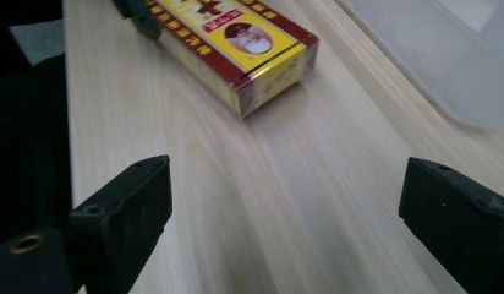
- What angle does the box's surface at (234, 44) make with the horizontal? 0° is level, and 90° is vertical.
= 1 degree
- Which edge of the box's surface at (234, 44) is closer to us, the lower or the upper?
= The lower edge
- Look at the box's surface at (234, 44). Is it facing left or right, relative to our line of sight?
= Left
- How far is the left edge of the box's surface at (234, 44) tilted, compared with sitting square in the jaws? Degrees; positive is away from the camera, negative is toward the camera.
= 4
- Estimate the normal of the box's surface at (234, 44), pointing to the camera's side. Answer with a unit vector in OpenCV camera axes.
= (-0.08, -0.47, -0.88)
